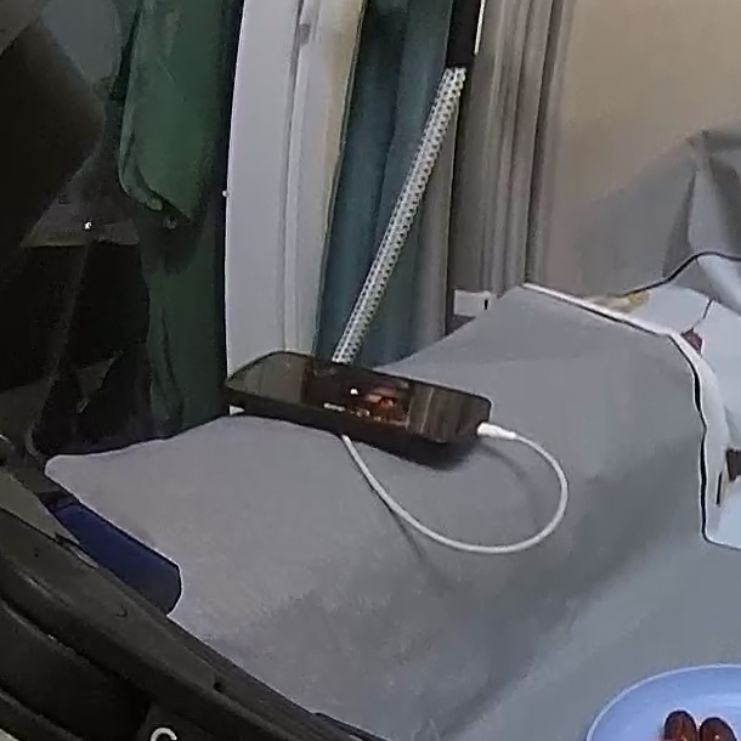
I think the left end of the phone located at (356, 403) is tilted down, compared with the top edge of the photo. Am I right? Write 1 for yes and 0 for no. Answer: 0
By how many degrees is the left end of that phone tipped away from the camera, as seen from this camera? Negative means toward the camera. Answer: 25
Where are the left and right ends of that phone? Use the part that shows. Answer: (229, 370) and (485, 436)
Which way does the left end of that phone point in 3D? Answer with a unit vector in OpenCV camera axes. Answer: [-0.89, -0.22, 0.40]
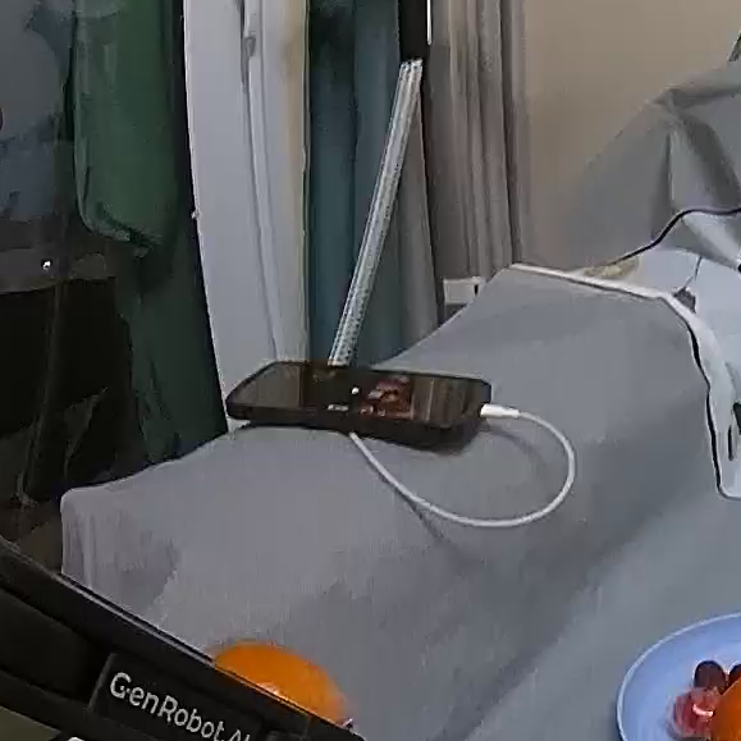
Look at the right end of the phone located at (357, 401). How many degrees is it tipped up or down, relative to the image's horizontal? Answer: 7 deg down.
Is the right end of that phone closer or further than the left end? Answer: Closer.
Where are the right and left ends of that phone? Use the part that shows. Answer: (487, 418) and (227, 385)
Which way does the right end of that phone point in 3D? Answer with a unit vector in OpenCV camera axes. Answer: [0.91, 0.12, -0.40]
